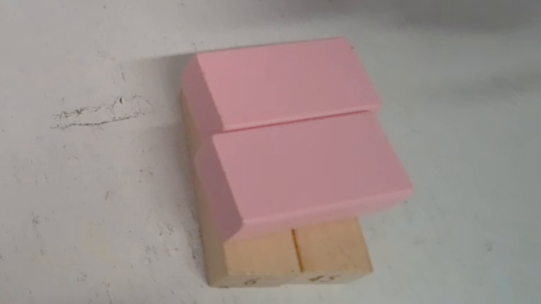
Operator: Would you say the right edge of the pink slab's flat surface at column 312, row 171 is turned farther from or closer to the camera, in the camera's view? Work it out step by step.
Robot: Normal (right, down, forward): x=0.47, y=-0.48, z=-0.74
Result: Farther from the camera.
